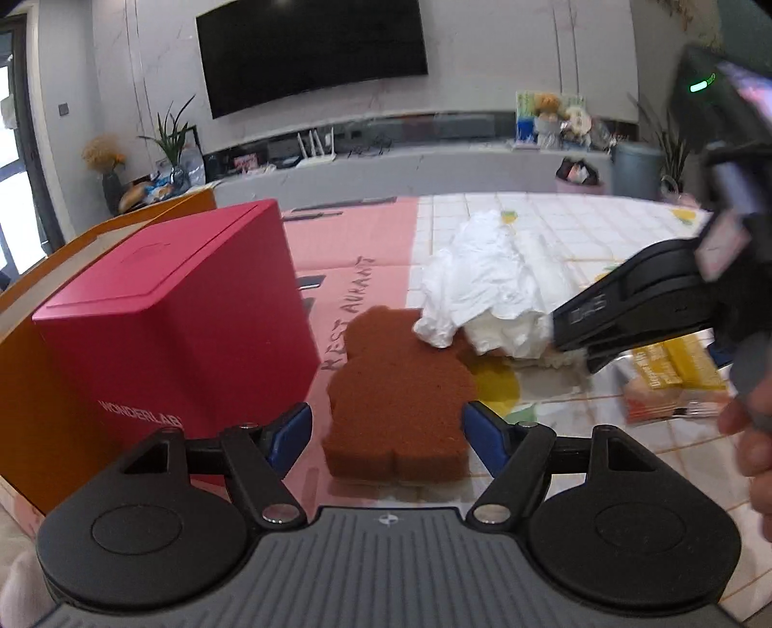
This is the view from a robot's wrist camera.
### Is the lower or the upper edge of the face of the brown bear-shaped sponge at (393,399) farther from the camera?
upper

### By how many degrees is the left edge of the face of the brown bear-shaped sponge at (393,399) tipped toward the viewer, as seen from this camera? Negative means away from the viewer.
-7

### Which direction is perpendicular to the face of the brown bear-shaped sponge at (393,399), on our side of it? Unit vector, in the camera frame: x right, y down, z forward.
[-0.10, -0.84, -0.54]

